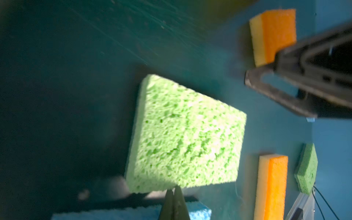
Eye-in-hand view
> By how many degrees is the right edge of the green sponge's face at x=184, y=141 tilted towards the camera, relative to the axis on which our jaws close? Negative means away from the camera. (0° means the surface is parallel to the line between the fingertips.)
-28
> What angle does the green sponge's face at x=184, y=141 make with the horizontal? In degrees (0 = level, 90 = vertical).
4°
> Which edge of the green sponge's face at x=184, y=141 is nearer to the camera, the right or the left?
The left edge
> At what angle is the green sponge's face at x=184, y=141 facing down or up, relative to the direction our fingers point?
Up by 24°
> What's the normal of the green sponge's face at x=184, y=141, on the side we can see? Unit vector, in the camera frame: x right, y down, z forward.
x=0.49, y=-0.02, z=-0.87
